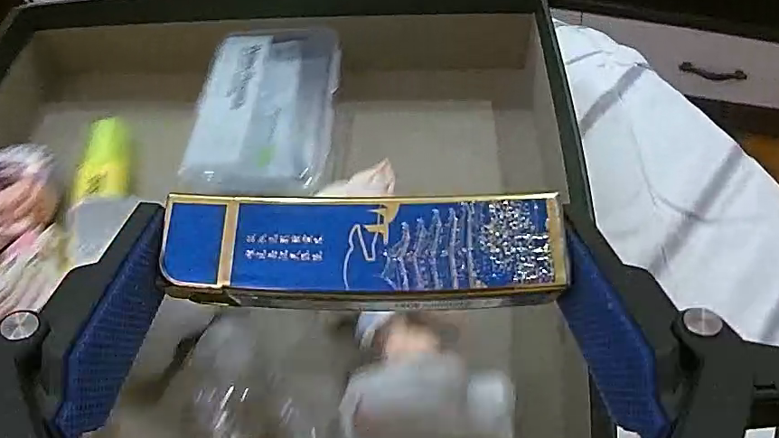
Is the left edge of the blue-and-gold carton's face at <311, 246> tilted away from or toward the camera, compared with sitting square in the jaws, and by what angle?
6° away from the camera

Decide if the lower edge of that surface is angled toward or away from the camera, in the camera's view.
toward the camera

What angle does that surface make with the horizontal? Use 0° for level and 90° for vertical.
8°

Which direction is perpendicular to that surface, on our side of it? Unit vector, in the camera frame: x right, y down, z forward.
(-0.05, -0.35, -0.93)

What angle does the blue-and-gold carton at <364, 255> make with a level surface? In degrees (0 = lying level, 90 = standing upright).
1°

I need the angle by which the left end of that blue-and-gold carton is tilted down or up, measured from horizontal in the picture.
1° down

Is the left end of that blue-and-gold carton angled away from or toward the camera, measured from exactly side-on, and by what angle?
5° away from the camera

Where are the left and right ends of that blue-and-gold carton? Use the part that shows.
<161, 248> and <567, 244>

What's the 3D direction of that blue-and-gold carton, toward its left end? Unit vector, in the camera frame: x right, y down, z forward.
(-1.00, 0.02, 0.03)

